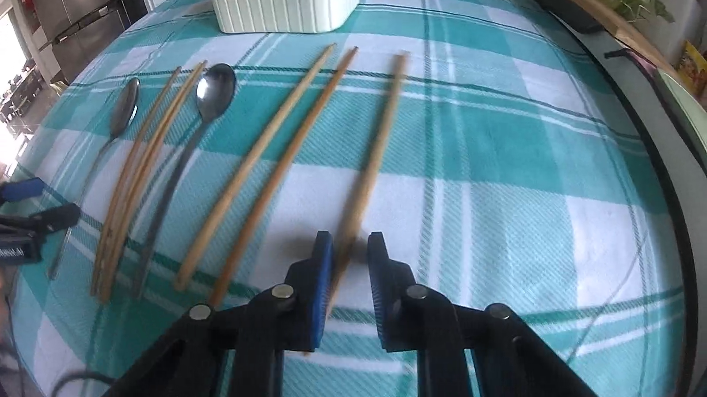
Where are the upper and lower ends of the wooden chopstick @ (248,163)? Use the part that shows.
(335,44) and (177,290)
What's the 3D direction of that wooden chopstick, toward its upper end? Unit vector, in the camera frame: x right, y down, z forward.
x=0.32, y=-0.83, z=0.46
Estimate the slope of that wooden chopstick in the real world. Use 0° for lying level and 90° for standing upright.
0°
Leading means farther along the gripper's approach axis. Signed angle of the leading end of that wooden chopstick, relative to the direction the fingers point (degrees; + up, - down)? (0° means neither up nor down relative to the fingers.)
40
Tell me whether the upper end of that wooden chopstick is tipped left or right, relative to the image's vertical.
right
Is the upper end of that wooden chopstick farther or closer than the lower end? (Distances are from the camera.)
farther
